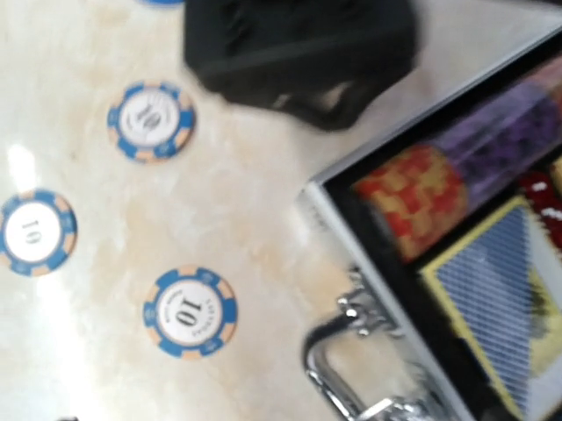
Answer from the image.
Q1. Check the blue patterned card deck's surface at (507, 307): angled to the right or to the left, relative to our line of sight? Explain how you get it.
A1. Normal (right, down, forward): (0.11, -0.22, -0.97)
Result: Right.

